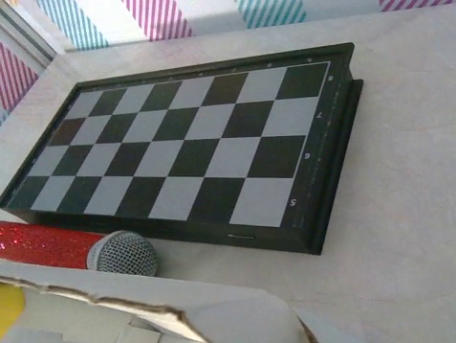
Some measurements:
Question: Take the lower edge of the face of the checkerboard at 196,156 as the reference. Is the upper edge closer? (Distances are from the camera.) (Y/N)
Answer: N

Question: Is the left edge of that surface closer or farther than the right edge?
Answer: farther

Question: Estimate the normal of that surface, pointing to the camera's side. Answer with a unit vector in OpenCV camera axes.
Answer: (-0.48, -0.58, -0.66)

